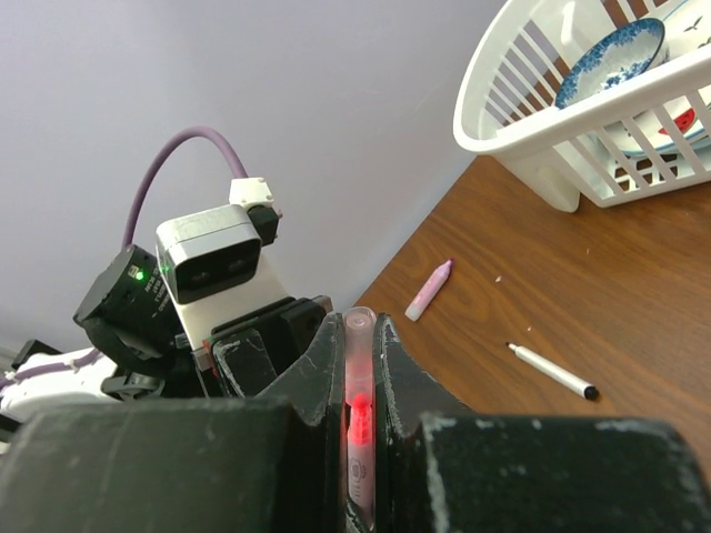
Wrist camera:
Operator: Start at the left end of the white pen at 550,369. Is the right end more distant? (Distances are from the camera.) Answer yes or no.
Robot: no
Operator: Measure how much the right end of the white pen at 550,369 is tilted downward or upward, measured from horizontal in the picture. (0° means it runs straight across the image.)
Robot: 31 degrees down
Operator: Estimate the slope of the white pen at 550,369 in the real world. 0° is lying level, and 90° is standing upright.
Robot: 2 degrees
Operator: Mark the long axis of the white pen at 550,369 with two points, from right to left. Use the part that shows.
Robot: 597,397 and 507,343
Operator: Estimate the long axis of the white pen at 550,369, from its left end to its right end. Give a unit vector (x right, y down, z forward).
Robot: x=0.37, y=0.25, z=-0.90
